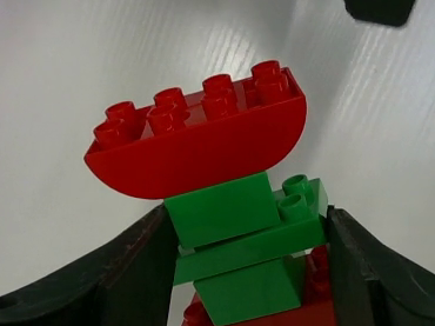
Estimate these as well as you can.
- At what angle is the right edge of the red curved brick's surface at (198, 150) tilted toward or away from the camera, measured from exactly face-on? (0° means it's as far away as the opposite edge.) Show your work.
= Normal (right, down, forward): x=-0.02, y=0.41, z=-0.91
Result: 4° toward
